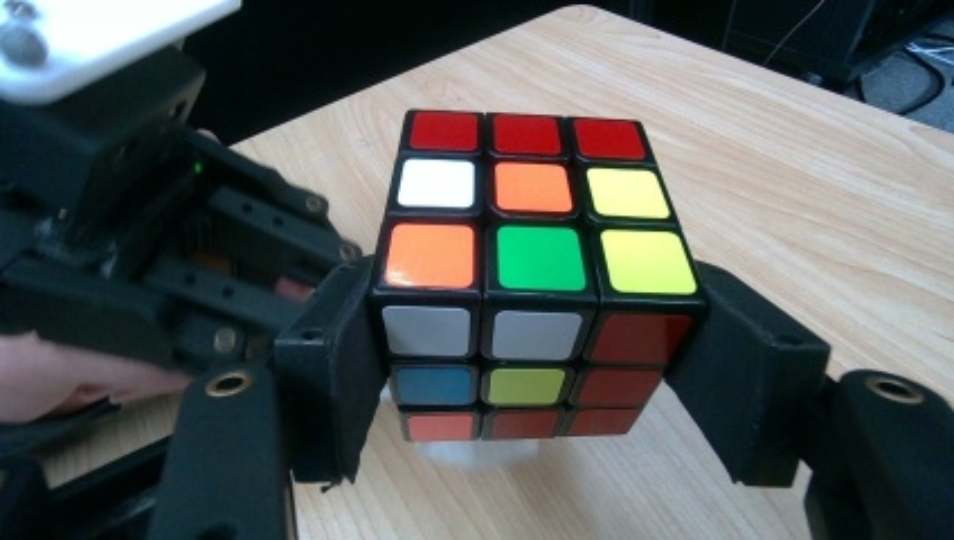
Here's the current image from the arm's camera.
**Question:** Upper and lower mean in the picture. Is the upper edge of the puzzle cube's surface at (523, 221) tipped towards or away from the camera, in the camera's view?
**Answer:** Away.

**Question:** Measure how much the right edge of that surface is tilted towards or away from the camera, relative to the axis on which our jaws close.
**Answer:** 2 deg away.

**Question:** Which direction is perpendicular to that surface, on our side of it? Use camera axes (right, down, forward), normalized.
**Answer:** (0.05, -0.63, -0.77)

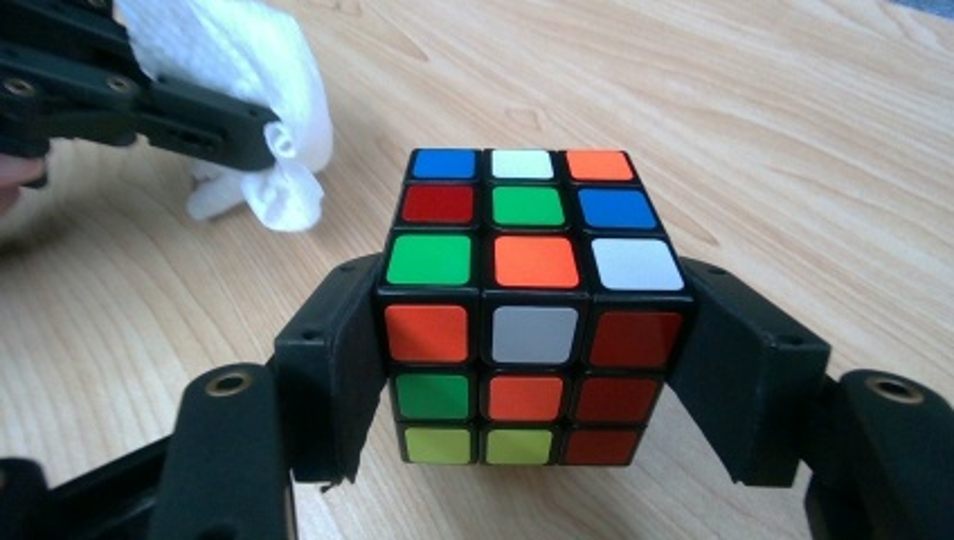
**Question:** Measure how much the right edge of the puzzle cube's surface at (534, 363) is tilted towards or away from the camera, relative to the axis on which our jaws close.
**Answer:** 2 deg towards.

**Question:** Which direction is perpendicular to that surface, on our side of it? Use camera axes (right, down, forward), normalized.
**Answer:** (-0.03, 0.60, -0.80)

